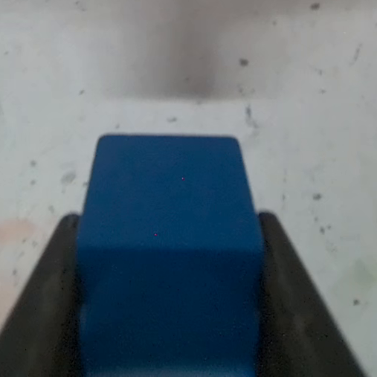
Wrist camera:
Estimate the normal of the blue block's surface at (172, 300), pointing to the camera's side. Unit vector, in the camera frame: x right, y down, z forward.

(0.03, 0.49, -0.87)

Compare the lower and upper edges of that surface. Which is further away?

lower

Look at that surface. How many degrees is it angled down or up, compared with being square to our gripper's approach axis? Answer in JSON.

{"direction": "up", "degrees": 21}

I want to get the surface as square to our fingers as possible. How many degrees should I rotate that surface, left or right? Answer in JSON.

{"turn": "right", "degrees": 1}

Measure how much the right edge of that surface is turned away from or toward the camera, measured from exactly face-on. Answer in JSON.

{"direction": "none", "degrees": 0}

